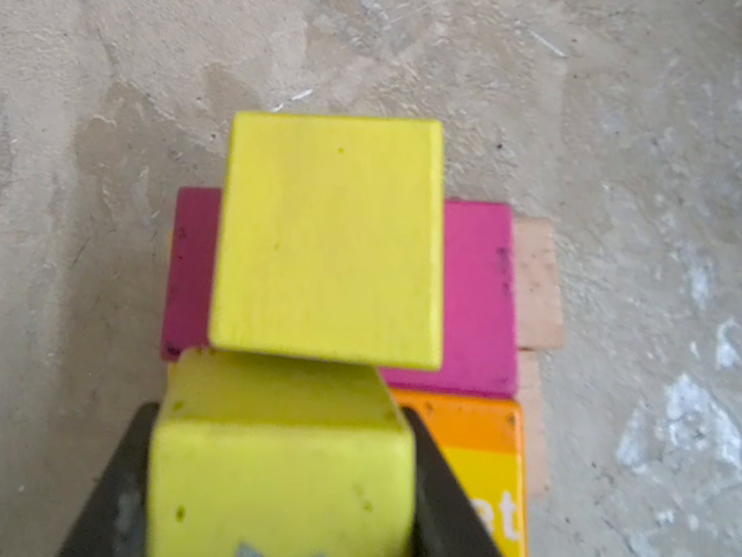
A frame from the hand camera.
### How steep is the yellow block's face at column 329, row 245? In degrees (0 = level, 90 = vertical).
1°

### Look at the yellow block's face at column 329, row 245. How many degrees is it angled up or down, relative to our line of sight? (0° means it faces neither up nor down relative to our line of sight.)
4° up

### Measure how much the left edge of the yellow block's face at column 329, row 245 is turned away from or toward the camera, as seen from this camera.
4° away from the camera

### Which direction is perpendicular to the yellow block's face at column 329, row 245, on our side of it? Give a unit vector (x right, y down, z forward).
[0.00, -0.04, -1.00]

